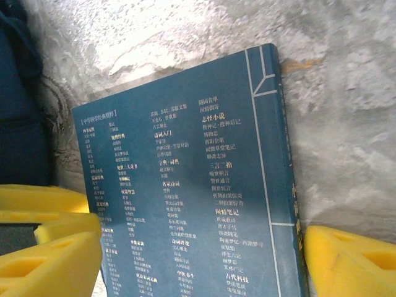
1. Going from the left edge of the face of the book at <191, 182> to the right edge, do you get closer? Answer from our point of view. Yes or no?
Yes.
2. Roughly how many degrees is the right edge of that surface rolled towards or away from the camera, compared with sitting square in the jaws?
30° towards the camera.
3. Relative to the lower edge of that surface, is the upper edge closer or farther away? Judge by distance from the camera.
Closer.
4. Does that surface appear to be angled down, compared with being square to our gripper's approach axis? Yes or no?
No.
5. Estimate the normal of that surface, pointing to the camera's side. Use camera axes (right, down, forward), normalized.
x=-0.52, y=0.11, z=-0.85
